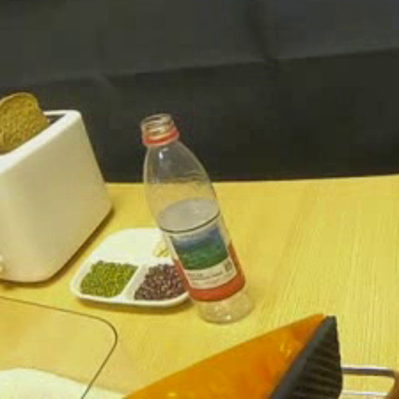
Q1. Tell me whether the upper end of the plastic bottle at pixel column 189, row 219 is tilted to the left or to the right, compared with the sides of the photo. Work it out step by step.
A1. Ends: upper column 155, row 115; lower column 233, row 321
Result: left

